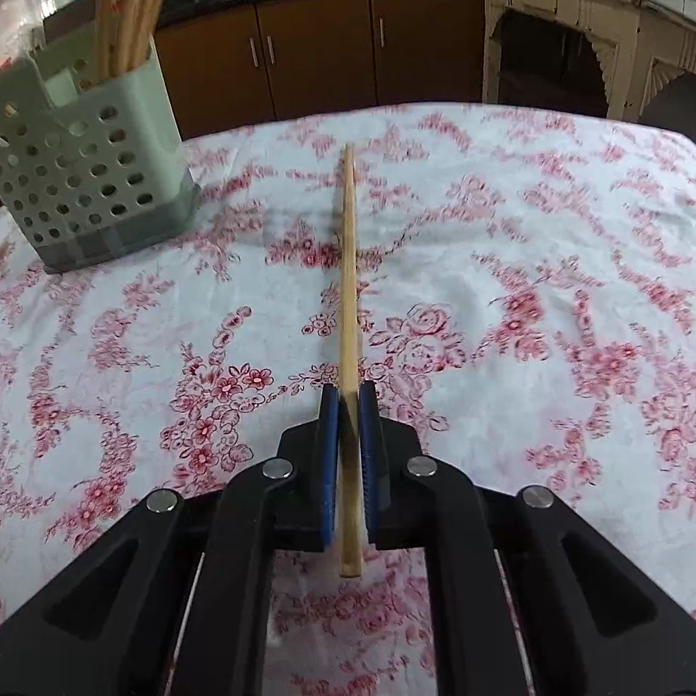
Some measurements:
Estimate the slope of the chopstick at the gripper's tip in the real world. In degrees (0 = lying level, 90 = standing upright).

1°

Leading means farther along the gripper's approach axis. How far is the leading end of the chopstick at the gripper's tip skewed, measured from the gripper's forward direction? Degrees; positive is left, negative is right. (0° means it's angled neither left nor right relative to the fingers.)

0

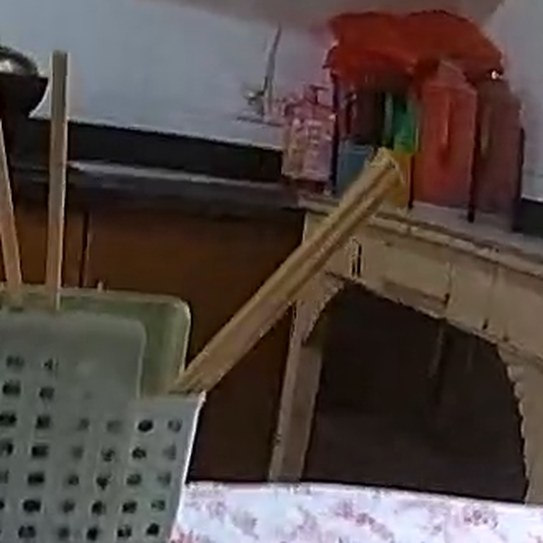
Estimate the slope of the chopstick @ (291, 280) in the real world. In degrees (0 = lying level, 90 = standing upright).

57°

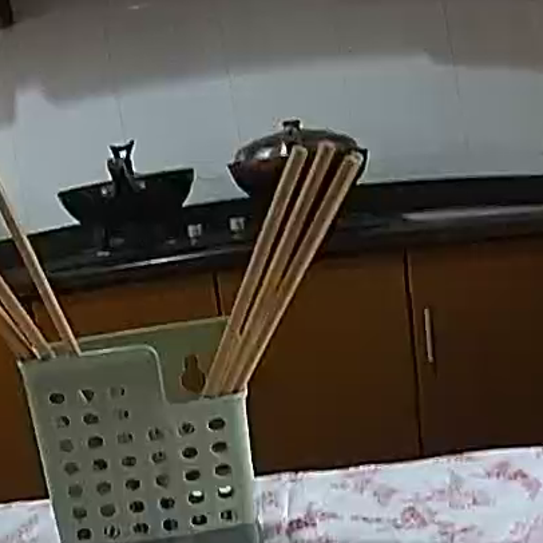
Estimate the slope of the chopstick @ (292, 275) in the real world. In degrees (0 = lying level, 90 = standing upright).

55°

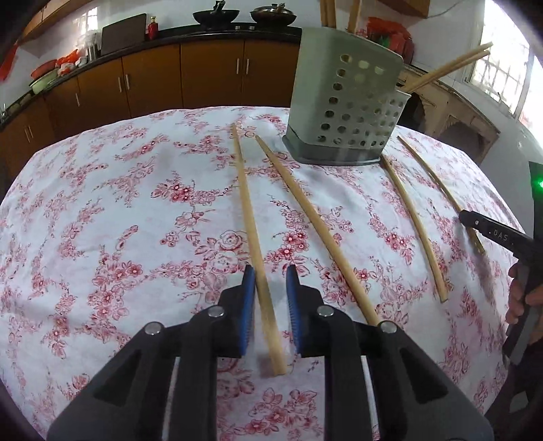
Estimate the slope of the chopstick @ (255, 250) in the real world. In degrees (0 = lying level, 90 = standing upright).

0°

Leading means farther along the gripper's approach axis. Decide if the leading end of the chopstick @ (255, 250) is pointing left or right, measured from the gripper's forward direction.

left

